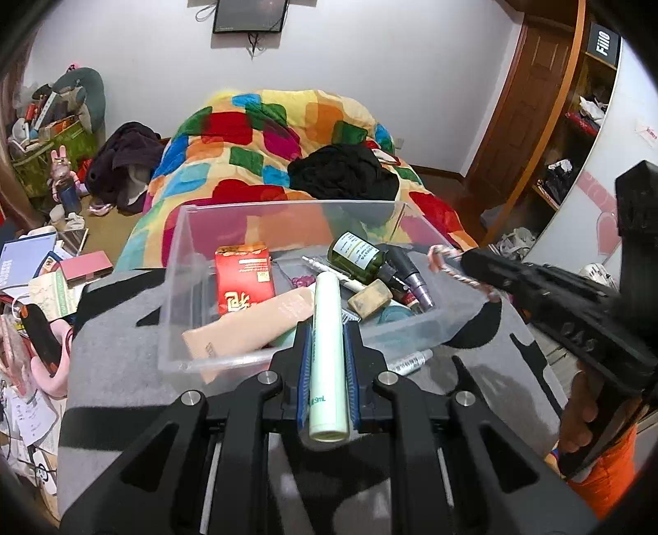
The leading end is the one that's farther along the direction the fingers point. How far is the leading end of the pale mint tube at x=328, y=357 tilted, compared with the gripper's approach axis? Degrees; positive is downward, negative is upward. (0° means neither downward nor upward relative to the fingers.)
-17
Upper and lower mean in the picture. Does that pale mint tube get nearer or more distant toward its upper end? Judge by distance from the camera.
More distant.
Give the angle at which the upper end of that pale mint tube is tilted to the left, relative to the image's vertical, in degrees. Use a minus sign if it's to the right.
0
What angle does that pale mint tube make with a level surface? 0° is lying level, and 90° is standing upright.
9 degrees.
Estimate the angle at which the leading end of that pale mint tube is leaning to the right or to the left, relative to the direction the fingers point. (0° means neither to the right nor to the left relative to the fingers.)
0 degrees.
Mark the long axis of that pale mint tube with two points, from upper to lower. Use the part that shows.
x=328, y=272 and x=328, y=442
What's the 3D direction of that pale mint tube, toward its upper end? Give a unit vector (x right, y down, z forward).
(0.00, -0.54, 0.84)
